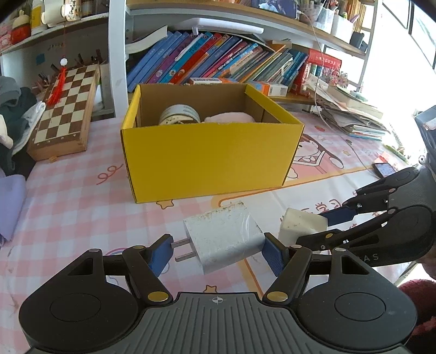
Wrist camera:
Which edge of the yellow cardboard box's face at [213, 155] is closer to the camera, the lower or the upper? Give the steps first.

Normal (right, down, forward): x=0.25, y=0.64, z=-0.72
Result: the upper edge

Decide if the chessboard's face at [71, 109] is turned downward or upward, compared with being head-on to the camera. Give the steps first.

Normal (right, down, forward): x=0.22, y=-0.43, z=-0.88
Result: upward

